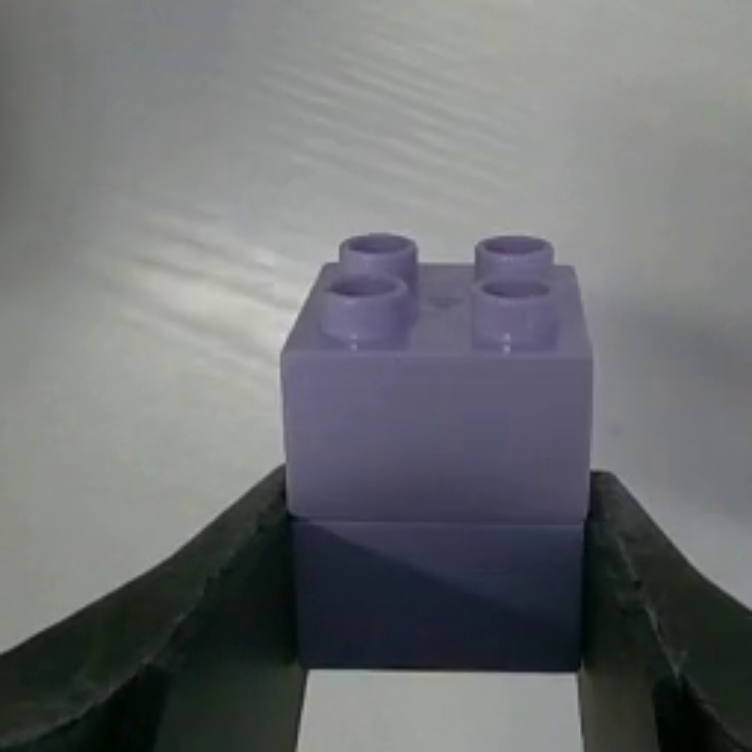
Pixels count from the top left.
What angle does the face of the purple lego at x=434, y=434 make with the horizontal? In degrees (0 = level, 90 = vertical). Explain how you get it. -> Normal (right, down, forward): (-0.14, 0.32, -0.94)
Up: (-0.23, 0.24, -0.94)
Result: 7°
